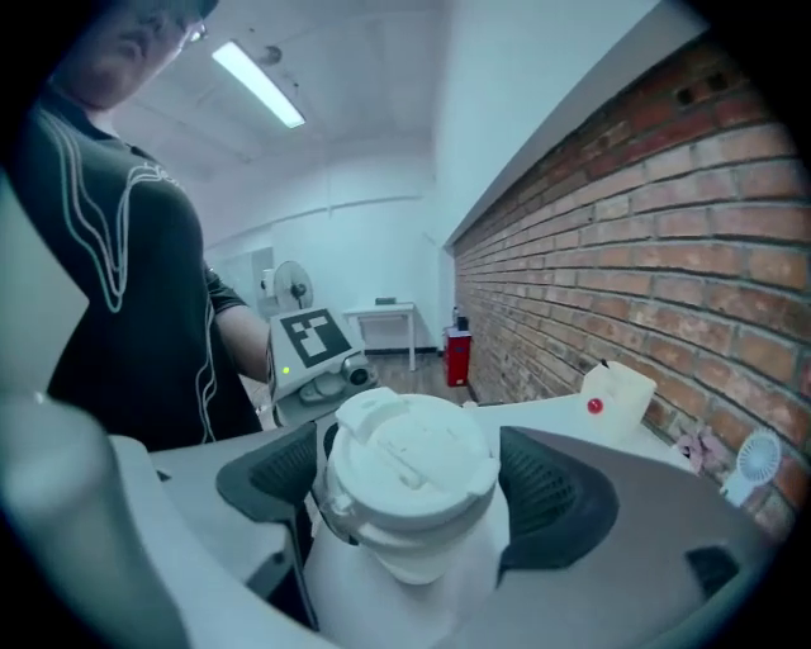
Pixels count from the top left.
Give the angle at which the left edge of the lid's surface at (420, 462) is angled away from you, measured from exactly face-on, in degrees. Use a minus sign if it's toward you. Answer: 0
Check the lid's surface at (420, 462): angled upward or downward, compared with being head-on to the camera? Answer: Up.
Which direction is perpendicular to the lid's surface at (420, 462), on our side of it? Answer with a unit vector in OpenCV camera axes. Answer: [-0.05, -0.94, -0.34]
